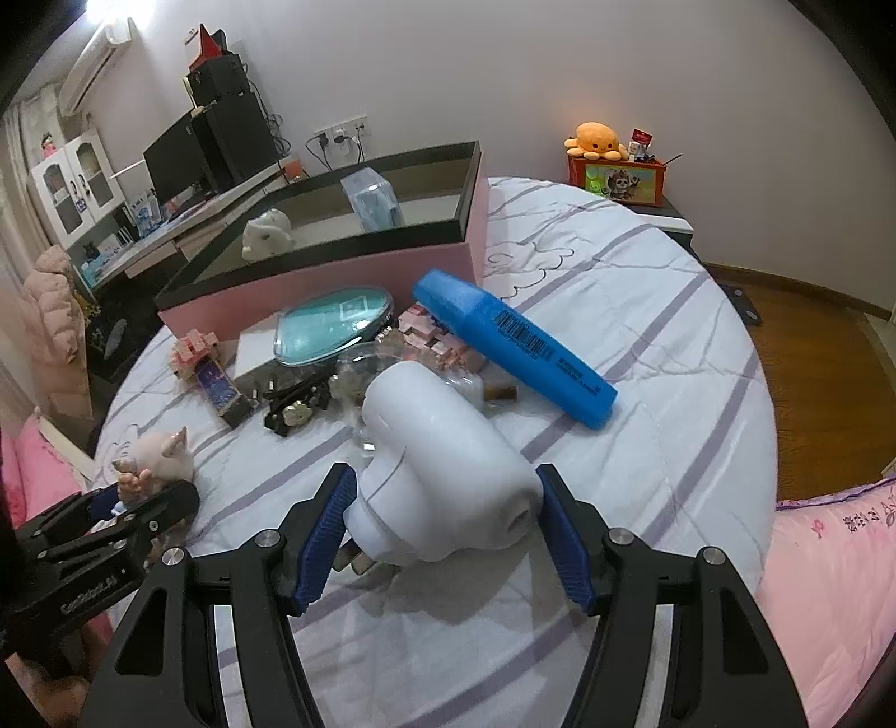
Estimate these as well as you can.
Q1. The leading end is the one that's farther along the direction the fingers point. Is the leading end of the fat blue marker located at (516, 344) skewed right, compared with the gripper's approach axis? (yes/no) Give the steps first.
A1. Ends: left (420, 278); right (609, 415)
Axis, right to left (right, down, forward): (-0.77, -0.58, 0.25)
Fingers: (-0.02, -0.20, 0.98)
Result: No

